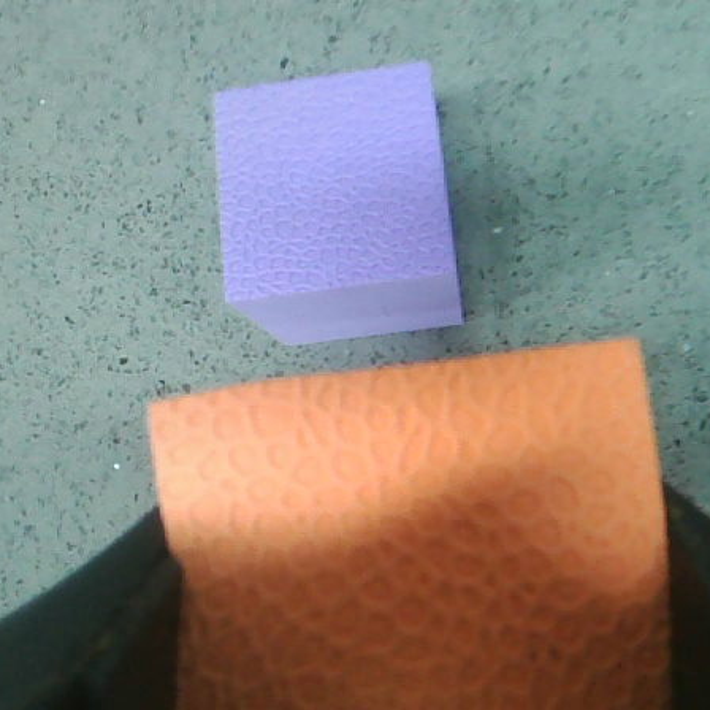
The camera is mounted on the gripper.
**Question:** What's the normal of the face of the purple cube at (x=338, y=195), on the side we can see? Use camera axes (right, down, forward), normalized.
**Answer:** (-0.19, -0.19, -0.96)

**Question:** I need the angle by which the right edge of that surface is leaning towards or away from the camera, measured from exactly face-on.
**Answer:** Towards by 13°

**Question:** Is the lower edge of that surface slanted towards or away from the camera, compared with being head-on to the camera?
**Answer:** Towards

